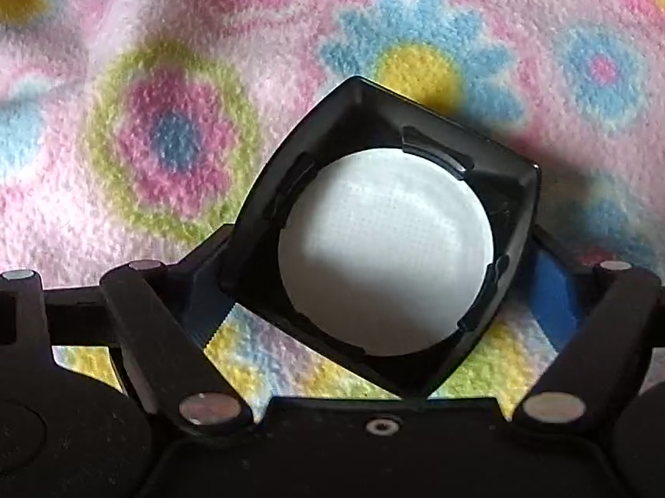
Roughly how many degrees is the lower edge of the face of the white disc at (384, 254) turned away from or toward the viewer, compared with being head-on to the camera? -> 13° toward
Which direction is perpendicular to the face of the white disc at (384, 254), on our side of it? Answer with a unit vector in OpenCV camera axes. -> (-0.15, -0.24, -0.96)
